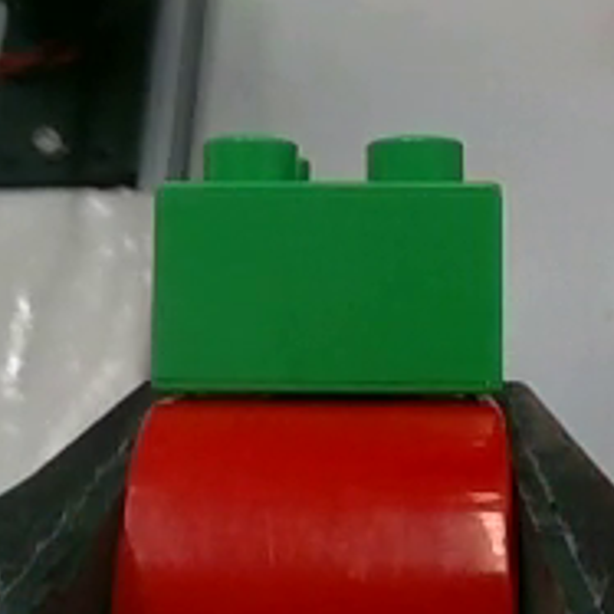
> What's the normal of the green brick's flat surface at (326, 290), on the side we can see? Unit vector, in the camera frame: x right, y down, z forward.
(-0.07, -0.01, -1.00)
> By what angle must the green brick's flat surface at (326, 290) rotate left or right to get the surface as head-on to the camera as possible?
turn it right by 3 degrees
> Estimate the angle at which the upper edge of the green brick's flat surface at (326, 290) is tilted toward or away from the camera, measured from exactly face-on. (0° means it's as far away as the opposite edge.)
away by 1 degree
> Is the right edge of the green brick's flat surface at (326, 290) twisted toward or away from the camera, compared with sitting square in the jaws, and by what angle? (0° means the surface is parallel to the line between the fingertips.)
0 degrees
